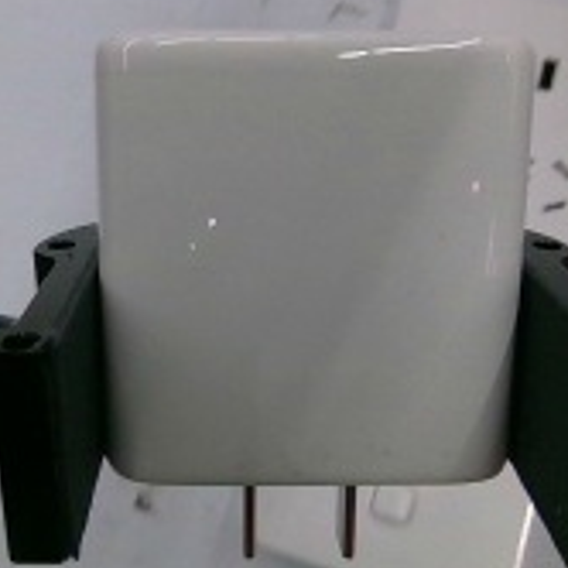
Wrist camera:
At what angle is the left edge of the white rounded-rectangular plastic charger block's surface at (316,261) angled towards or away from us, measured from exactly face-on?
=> 5° towards us
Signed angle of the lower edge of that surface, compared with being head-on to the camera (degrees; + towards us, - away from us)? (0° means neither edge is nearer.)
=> -7
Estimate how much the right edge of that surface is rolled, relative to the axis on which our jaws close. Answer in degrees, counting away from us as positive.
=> -1
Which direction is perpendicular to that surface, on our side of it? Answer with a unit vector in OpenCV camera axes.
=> (0.05, 0.15, -0.99)
